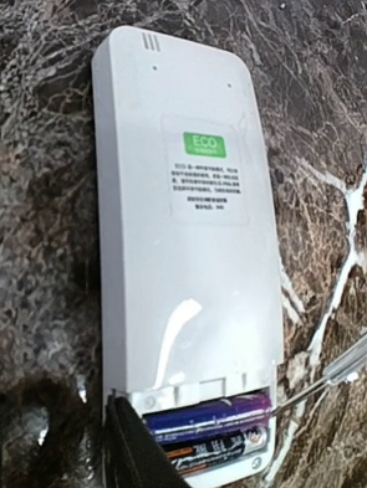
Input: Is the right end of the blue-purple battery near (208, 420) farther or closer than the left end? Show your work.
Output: Ends: right (271, 404); left (145, 431)
Axis, left to right (right, down, forward): (0.83, 0.04, 0.56)
Result: Farther
